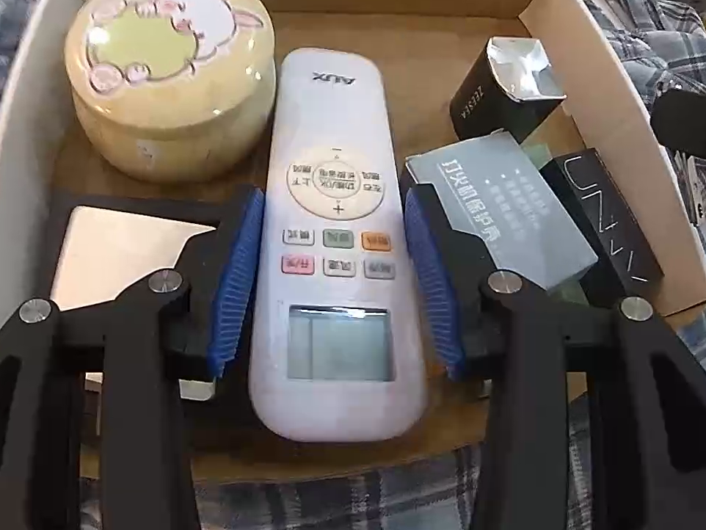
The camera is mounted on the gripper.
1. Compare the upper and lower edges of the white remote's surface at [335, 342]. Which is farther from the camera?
upper
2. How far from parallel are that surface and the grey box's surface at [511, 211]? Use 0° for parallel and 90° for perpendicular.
4°
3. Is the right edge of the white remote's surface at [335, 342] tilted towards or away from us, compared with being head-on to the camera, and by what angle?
9° away
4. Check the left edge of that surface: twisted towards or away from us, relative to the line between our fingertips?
towards
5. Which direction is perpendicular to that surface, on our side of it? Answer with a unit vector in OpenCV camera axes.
(0.20, -0.32, -0.93)
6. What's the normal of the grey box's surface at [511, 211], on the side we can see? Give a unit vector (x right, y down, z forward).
(0.15, -0.36, -0.92)
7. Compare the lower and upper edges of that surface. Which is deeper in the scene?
upper
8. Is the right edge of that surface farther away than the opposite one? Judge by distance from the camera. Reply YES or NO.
YES
